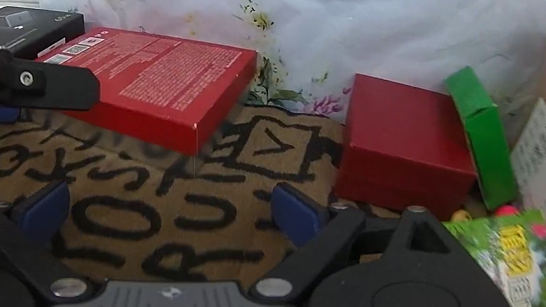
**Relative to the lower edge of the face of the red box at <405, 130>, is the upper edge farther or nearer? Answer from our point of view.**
farther

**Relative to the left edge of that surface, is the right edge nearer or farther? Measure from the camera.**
farther

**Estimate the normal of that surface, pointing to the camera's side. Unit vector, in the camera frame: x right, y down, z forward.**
(0.10, -0.76, -0.64)

